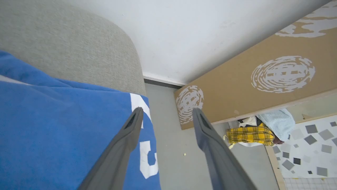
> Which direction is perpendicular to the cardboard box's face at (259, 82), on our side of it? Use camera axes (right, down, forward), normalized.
x=-0.84, y=-0.08, z=-0.54
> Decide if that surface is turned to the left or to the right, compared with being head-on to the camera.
To the left.
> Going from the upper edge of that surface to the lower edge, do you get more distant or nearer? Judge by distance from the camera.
Nearer.
